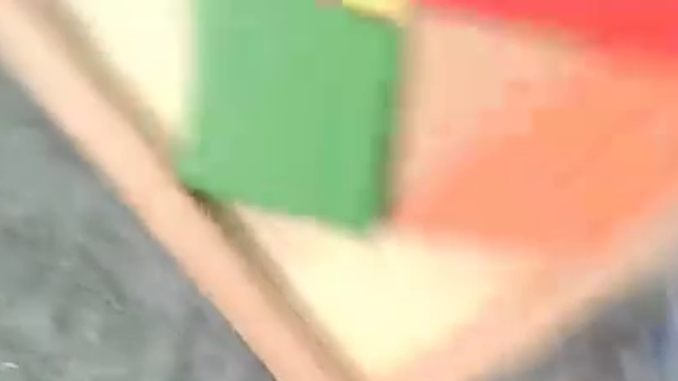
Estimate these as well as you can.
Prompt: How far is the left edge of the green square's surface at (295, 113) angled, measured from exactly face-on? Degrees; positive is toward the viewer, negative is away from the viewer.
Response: -13

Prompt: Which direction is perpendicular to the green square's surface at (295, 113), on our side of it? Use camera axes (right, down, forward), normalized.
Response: x=-0.18, y=0.10, z=-0.98

